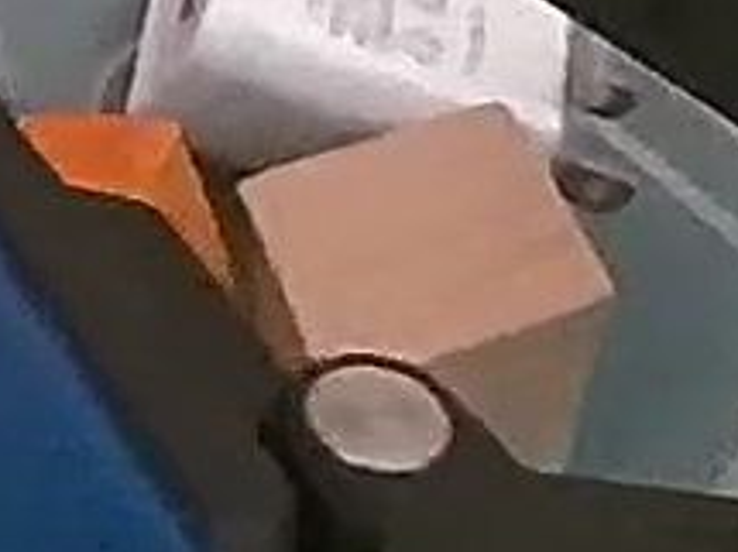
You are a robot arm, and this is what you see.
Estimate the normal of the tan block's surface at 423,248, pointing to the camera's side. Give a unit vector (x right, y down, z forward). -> (0.17, -0.65, -0.74)
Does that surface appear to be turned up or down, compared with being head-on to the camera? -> Up.
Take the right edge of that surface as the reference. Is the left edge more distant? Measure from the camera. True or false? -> False.
